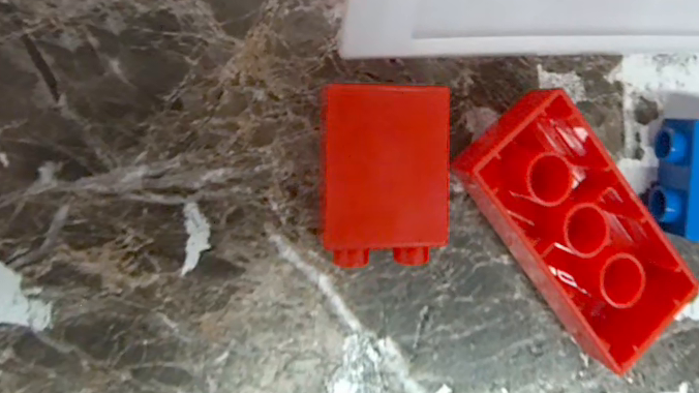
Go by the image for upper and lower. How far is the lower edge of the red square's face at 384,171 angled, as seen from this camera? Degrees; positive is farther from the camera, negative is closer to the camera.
5
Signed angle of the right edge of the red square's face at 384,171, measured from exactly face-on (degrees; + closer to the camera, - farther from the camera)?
-12
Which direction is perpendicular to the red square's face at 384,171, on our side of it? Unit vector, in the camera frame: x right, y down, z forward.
x=0.16, y=0.12, z=-0.98
